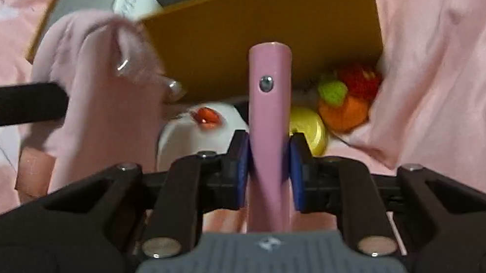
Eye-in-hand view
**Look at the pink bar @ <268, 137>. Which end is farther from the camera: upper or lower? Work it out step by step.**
Ends: upper <269, 42>; lower <268, 231>
Axis, lower to upper (right, down, forward): (0.02, -0.99, 0.17)
Result: upper

